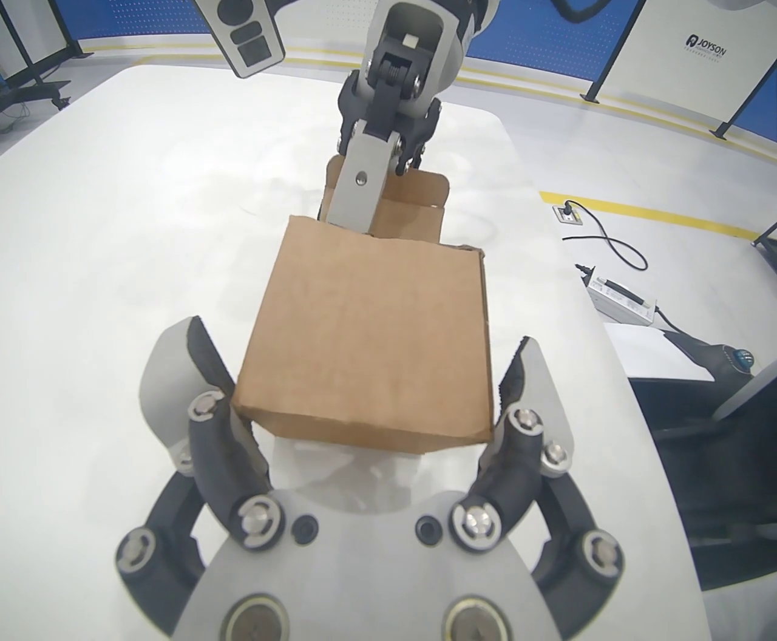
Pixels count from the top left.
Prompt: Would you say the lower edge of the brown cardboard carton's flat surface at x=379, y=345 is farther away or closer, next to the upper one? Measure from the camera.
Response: Closer.

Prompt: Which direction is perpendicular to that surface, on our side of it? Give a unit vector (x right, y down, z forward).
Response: (0.16, -0.56, -0.82)

